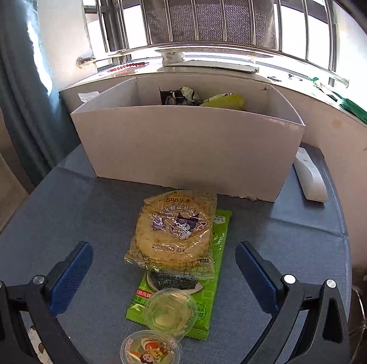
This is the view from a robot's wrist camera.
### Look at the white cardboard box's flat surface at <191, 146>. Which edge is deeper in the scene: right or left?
The left edge

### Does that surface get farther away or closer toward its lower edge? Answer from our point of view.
Farther away

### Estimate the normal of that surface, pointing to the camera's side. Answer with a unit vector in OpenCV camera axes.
(-0.21, 0.69, -0.69)

